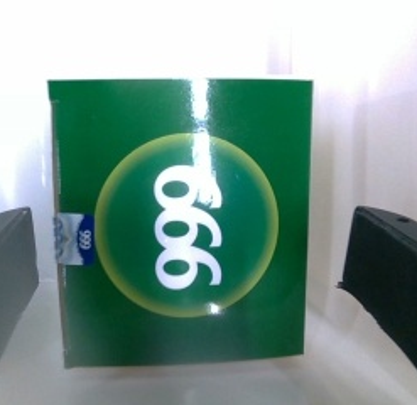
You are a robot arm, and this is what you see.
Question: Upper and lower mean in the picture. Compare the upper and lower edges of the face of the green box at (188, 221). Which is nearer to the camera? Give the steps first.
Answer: Normal (right, down, forward): (0.20, 0.13, -0.97)
Result: the upper edge

